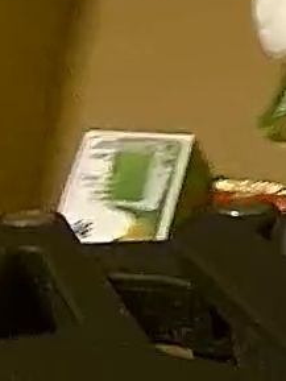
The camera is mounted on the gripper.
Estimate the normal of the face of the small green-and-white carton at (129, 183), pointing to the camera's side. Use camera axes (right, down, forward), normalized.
x=-0.37, y=-0.58, z=-0.73
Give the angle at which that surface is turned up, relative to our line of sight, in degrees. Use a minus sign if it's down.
39
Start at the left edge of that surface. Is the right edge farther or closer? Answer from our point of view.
closer
